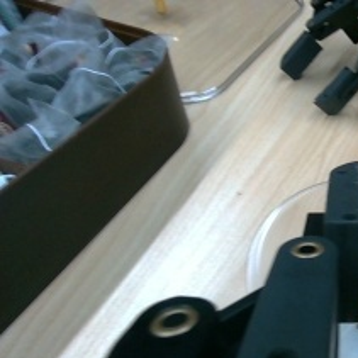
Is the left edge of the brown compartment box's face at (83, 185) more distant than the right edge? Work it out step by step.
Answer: Normal (right, down, forward): (0.80, 0.28, -0.53)
Result: no
